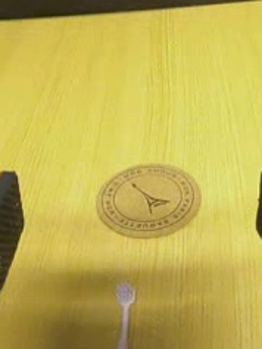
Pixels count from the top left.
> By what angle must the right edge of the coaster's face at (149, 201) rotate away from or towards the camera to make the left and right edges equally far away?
turn it 6° away from the camera
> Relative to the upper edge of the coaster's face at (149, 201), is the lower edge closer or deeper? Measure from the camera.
closer
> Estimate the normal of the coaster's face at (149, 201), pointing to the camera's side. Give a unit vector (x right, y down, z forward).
x=-0.12, y=-0.59, z=-0.80
